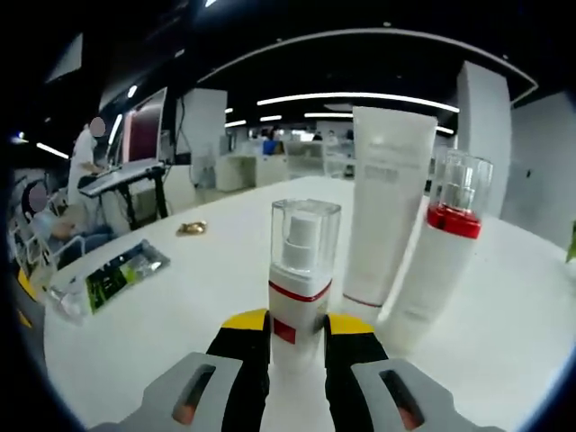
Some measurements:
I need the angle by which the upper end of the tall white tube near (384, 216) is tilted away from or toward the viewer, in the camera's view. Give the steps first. Ends: upper (395, 110); lower (354, 319)
Axis, lower to upper (right, down, forward): x=0.04, y=-0.95, z=-0.32
Result: Toward the viewer by 21°
